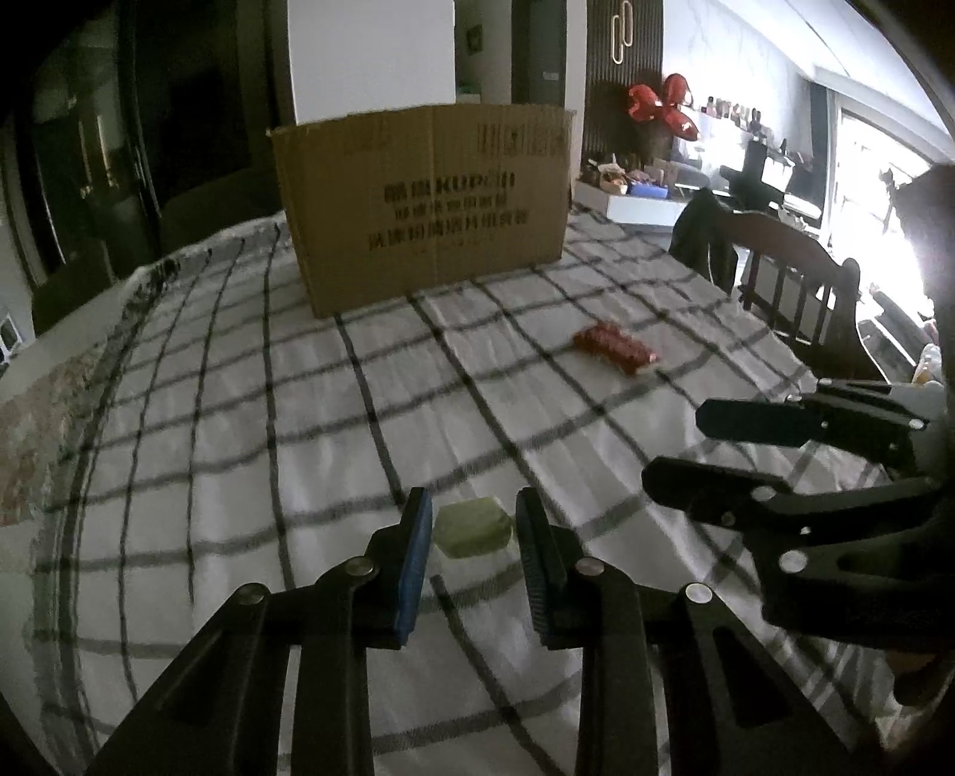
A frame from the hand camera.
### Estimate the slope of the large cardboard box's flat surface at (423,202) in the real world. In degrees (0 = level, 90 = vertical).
87 deg

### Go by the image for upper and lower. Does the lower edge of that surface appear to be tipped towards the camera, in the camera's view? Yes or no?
No

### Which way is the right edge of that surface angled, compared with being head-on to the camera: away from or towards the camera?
Away

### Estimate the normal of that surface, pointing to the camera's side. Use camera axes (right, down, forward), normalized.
[0.43, 0.66, -0.62]

